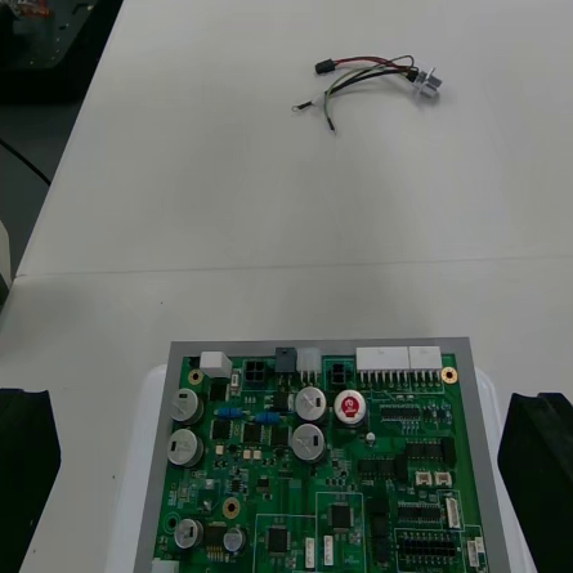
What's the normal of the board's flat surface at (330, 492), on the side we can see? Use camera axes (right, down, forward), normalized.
[-0.16, -0.36, -0.92]

